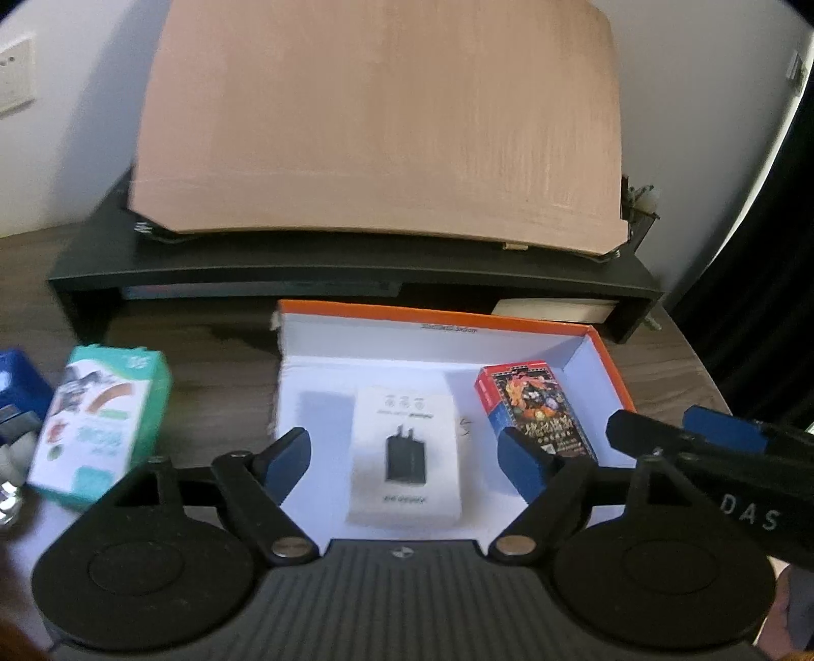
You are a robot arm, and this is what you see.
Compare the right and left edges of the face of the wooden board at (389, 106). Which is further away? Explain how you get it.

Normal (right, down, forward): [0.29, 0.21, -0.93]
Result: right

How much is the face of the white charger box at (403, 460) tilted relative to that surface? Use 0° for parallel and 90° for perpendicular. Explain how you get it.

Normal (right, down, forward): [0.20, -0.66, -0.72]
Other normal: [0.29, 0.21, -0.93]
Result: 54°

